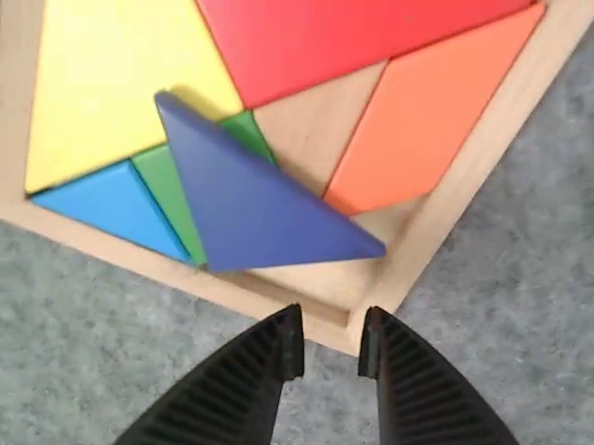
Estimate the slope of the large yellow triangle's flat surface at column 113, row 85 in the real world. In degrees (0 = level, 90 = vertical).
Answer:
3°
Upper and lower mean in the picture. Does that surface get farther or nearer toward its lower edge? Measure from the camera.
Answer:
Farther
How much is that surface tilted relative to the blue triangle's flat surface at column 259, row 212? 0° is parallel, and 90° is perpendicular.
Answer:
7°
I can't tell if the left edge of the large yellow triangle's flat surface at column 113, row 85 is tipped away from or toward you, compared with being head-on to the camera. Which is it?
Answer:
Away from me
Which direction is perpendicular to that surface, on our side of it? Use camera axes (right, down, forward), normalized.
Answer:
[-0.12, 0.43, -0.90]
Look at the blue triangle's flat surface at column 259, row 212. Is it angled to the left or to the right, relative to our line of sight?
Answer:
To the left
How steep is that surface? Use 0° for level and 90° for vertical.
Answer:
4°
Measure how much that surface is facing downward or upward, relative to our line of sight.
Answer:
31° downward
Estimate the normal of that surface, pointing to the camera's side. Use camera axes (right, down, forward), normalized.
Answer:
[-0.11, 0.53, -0.84]
